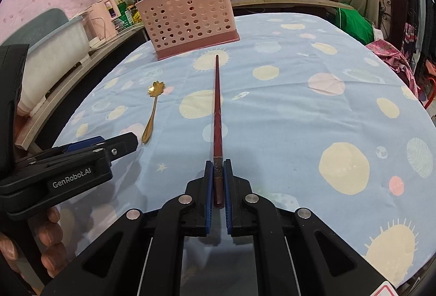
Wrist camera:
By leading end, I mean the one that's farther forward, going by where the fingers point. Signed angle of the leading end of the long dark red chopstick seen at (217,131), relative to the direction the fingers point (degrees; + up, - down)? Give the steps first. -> Ends: upper (217,54); lower (218,208)
Axis, lower to upper (right, down, forward): (-0.01, -0.78, 0.62)
Fingers: (0.00, -0.39, 0.92)
Result: 29
